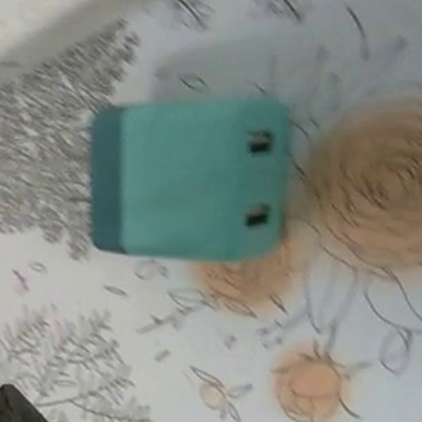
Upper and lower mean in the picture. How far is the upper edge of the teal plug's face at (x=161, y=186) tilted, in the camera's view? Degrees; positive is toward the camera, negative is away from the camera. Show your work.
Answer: Normal (right, down, forward): (-0.50, 0.10, -0.86)
Result: 5
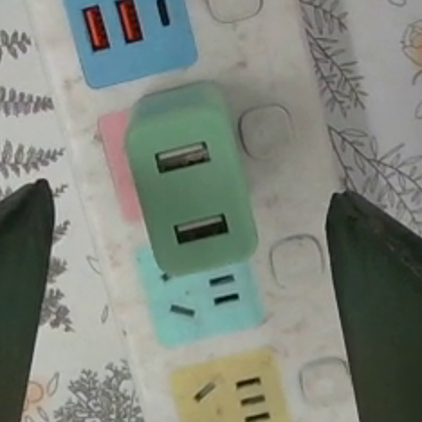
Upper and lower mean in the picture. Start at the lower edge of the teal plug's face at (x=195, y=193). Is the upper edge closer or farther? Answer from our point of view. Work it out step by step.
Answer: Normal (right, down, forward): (0.04, 0.30, -0.95)
Result: closer
